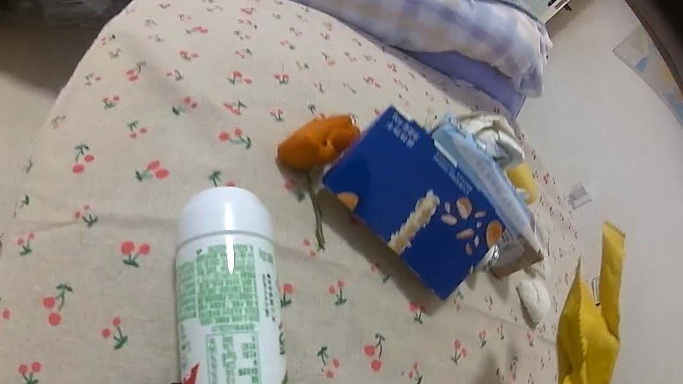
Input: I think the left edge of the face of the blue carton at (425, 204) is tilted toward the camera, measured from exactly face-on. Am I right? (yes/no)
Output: Yes.
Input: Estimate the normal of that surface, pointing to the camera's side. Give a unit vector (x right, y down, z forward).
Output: (0.10, 0.04, -0.99)
